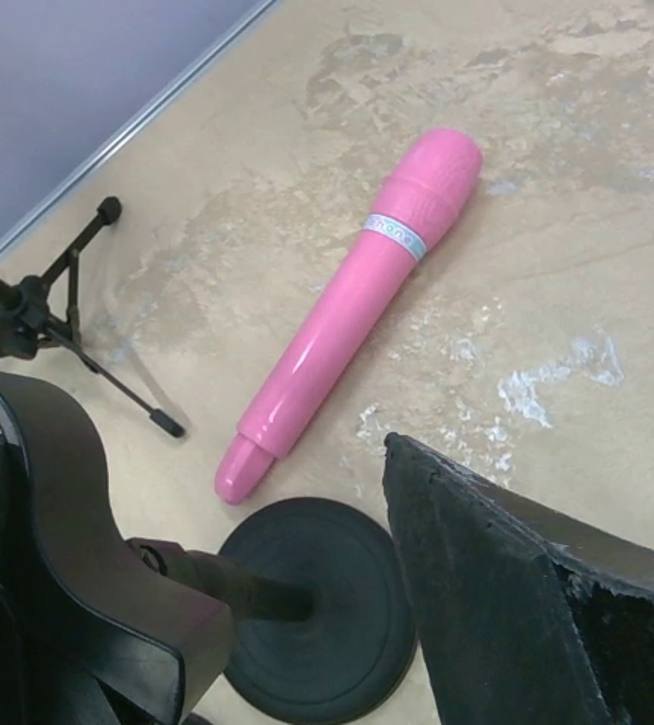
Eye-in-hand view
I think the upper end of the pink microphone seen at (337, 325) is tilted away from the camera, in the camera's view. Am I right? Yes.
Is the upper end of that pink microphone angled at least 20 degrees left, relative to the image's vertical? No.
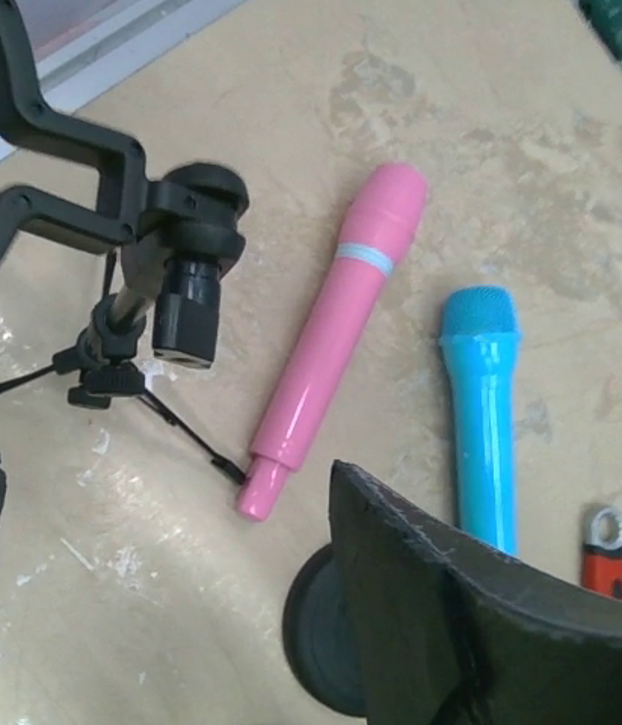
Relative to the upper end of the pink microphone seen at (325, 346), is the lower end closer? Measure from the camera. Yes.
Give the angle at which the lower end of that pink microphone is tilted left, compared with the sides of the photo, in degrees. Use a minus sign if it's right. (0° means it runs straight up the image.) 24
